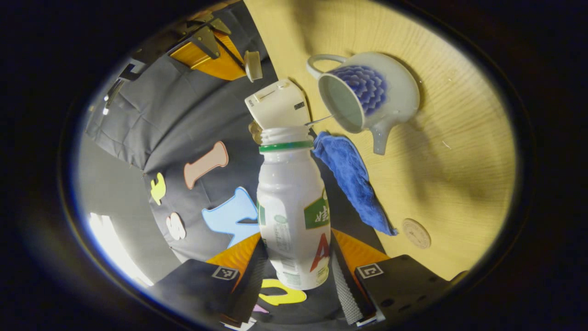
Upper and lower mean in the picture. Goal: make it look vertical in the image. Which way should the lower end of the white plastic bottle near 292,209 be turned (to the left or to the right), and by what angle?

Turn it to the left by 8°

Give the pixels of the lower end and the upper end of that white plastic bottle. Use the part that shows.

304,289 and 282,127

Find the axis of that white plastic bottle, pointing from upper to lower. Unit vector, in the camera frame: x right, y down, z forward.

(0.11, 0.99, 0.02)

